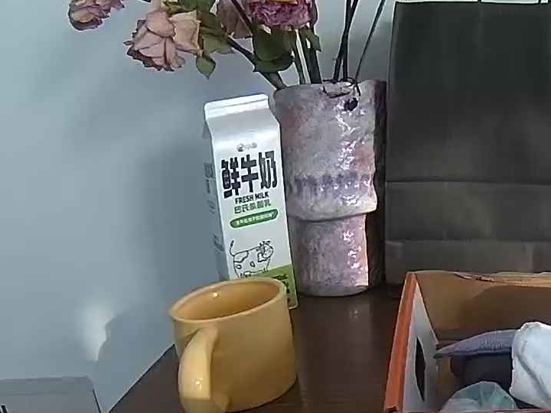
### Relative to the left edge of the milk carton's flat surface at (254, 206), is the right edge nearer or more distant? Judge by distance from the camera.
more distant

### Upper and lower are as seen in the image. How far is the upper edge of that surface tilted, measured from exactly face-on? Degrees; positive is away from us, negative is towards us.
-6

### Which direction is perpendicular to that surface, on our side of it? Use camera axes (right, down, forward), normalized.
x=0.28, y=0.10, z=-0.95

